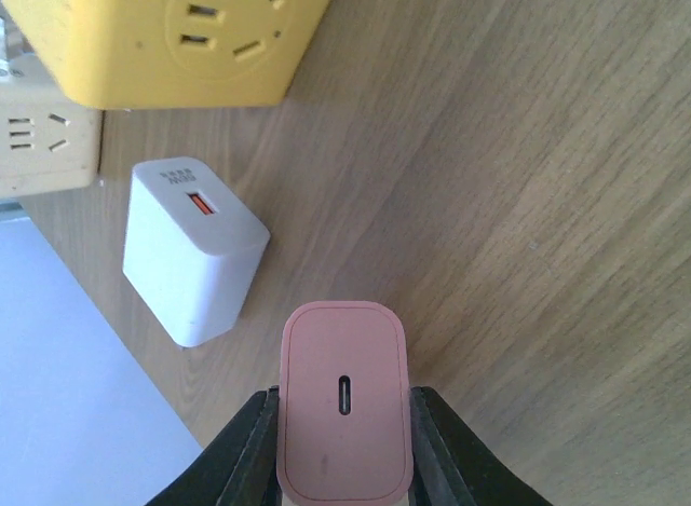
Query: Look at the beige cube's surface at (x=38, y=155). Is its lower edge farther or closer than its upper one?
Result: farther
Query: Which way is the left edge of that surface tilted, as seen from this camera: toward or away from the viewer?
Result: toward
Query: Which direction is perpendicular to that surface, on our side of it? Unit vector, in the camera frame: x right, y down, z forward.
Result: x=0.68, y=0.66, z=-0.31
